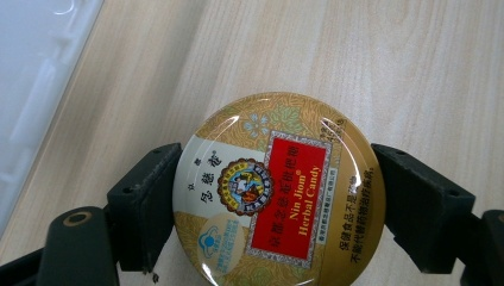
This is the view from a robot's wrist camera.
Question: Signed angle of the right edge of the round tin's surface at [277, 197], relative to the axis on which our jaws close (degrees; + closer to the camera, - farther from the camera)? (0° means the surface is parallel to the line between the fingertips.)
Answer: 2

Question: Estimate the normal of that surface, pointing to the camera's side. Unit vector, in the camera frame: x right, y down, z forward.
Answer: x=-0.04, y=-0.10, z=-0.99

